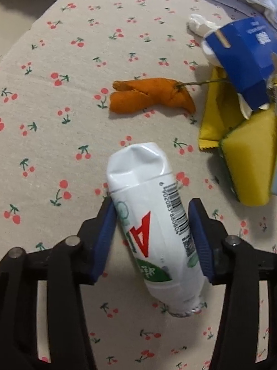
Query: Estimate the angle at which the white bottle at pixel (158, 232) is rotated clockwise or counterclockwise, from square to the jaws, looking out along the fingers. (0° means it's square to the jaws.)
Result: CCW by 20°.
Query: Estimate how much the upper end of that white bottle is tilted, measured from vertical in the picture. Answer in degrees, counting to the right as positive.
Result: -19
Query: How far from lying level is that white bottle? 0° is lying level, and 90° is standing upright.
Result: 3°.
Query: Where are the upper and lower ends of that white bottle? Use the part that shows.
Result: (129, 145) and (189, 315)
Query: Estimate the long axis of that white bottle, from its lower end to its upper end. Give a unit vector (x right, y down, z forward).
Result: [-0.31, -0.95, -0.03]
